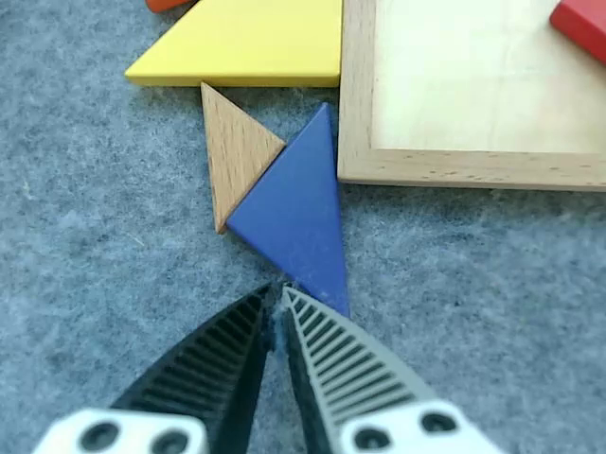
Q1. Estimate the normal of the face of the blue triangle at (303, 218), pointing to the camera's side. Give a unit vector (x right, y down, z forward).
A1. (-0.06, -0.09, -0.99)

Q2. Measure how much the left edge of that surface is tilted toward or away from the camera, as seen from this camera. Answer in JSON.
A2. {"direction": "away", "degrees": 4}

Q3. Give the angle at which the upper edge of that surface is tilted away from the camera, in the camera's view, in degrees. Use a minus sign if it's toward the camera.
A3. 7

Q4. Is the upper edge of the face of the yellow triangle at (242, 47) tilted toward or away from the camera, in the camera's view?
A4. Away.

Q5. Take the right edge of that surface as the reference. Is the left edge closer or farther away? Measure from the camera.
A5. Farther away.

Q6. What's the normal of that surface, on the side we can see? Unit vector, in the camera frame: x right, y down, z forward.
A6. (-0.09, -0.09, -0.99)

